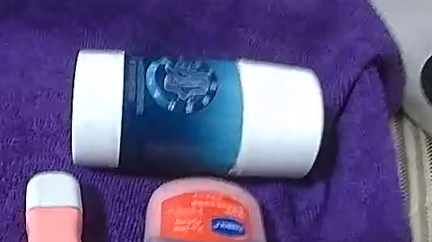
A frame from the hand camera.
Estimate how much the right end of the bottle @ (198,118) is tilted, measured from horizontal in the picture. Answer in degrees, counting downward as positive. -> 6
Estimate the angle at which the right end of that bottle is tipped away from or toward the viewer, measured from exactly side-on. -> Away from the viewer by 10 degrees
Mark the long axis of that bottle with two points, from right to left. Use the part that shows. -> (323,133) and (71,105)
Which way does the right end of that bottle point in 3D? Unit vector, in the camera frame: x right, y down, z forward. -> (0.98, 0.10, 0.19)
